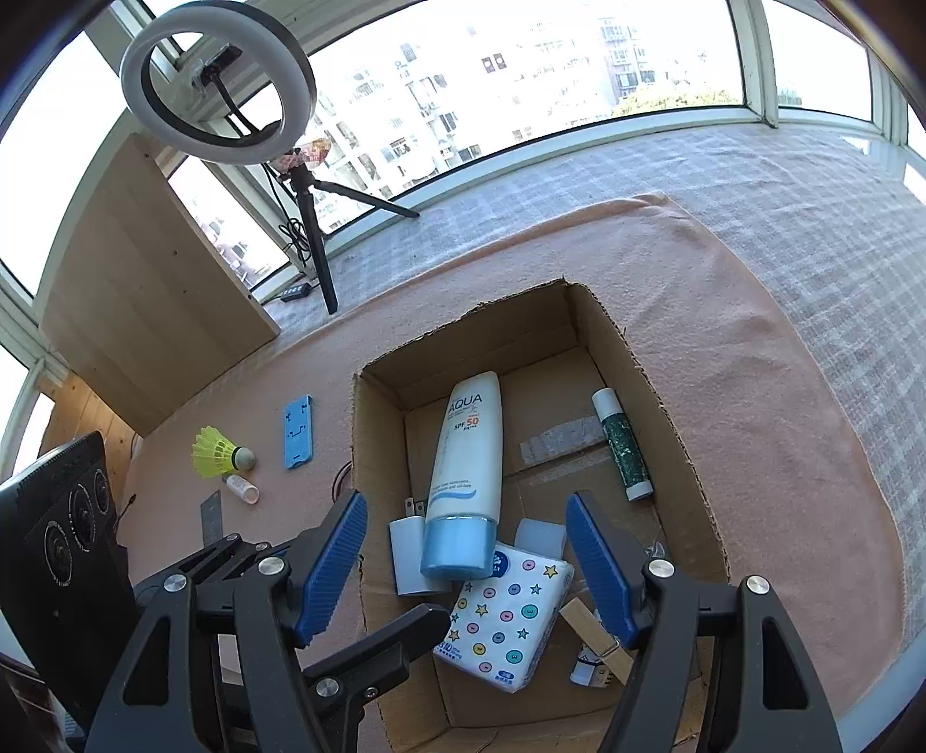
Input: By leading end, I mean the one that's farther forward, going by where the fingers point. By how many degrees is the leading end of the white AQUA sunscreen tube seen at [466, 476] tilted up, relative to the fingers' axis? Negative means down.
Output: 34
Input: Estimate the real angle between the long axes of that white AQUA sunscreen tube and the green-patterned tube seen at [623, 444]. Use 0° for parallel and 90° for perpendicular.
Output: 20°
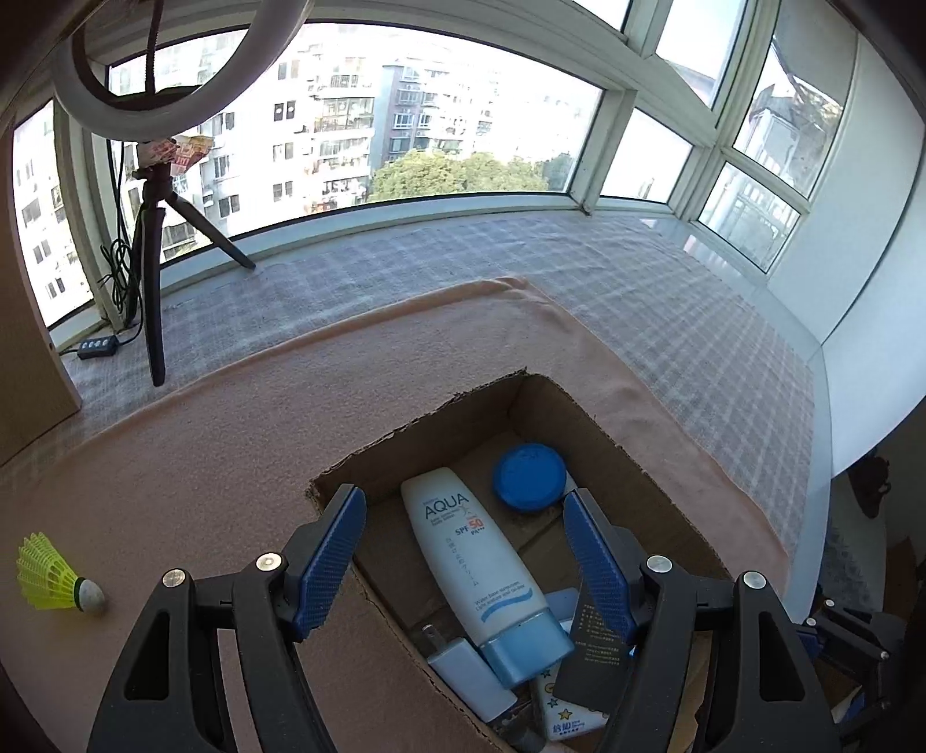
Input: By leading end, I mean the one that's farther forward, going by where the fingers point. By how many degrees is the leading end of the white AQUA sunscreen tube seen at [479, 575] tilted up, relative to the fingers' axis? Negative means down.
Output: 27
